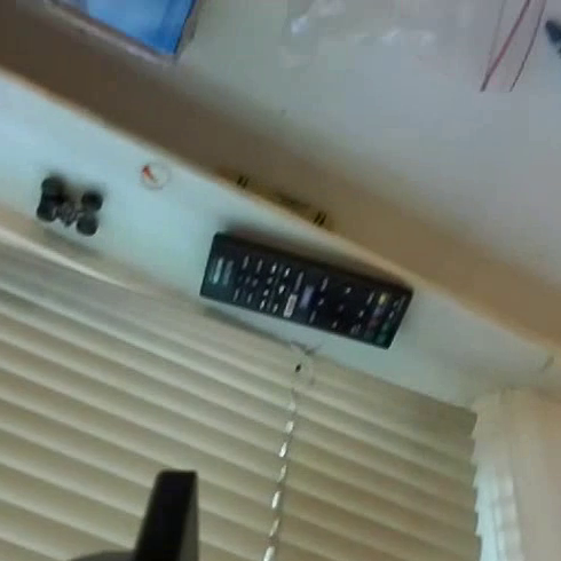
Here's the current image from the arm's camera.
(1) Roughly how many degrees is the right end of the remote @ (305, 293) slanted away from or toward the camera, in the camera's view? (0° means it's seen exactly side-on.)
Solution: 6 degrees away from the camera
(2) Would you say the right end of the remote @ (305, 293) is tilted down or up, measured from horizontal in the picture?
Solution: Down
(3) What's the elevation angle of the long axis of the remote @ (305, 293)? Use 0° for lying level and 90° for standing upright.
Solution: 1 degree
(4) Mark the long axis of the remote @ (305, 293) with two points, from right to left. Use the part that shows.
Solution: (404, 321) and (207, 265)
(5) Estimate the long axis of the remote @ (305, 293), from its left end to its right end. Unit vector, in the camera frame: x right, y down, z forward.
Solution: x=0.96, y=0.27, z=0.07
